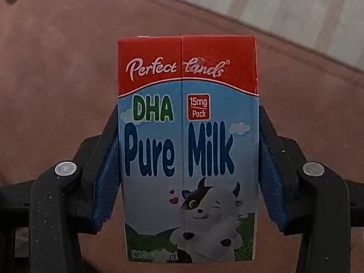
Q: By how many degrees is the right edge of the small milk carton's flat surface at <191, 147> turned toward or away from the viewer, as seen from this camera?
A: 2 degrees toward the viewer
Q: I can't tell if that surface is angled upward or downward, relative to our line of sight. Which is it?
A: downward
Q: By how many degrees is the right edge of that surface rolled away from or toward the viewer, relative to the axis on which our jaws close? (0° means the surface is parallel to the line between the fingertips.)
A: 2 degrees toward the viewer
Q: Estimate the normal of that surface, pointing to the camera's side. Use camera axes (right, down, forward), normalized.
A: [-0.06, 0.11, -0.99]
